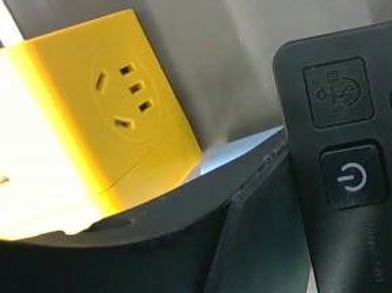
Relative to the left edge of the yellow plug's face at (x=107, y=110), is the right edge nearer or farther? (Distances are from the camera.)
Farther
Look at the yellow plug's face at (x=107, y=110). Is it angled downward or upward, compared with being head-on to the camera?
Up
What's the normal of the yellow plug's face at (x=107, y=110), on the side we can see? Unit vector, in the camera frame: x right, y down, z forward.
x=0.85, y=-0.28, z=-0.45
